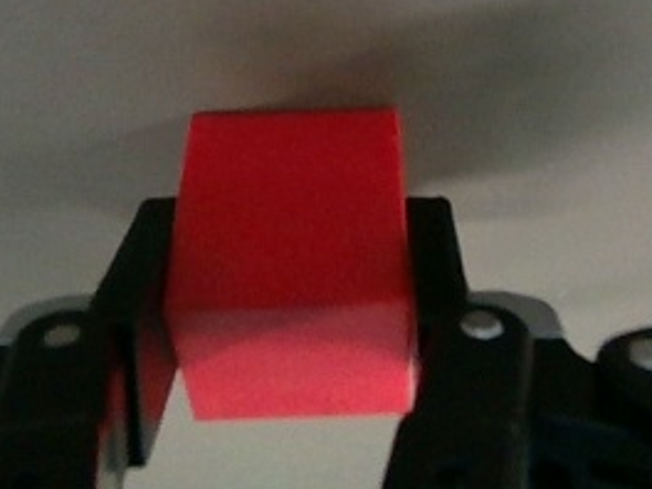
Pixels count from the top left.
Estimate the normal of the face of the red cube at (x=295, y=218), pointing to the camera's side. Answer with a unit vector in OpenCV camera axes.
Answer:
x=-0.05, y=-0.56, z=-0.83
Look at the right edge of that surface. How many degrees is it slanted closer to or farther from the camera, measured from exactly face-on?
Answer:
Closer to the camera by 5°
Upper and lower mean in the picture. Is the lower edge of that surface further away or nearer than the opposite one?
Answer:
Nearer
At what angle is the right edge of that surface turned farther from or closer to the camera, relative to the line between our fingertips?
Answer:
Closer to the camera by 1°
